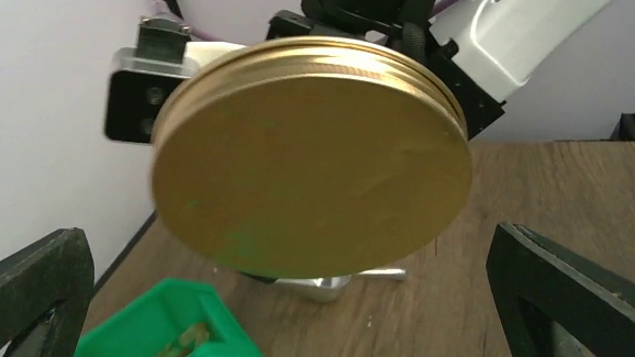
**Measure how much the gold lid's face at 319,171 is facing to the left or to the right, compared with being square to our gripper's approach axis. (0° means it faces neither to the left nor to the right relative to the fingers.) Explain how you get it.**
Normal (right, down, forward): x=0.09, y=0.71, z=-0.70
Fingers: x=-0.06, y=-0.58, z=0.81
Result: To the right by 2°

